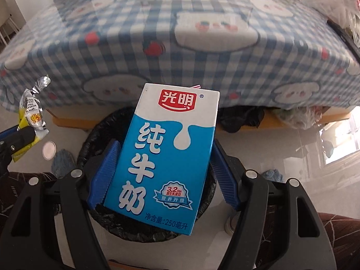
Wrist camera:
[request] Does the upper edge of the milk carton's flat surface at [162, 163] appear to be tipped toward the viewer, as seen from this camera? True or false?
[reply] false
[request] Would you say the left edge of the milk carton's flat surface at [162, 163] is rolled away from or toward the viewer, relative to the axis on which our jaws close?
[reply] away
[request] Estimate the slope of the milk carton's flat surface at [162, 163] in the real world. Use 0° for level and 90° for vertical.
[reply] 4 deg
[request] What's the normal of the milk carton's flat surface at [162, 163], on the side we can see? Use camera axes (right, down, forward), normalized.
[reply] [-0.06, -0.35, -0.94]
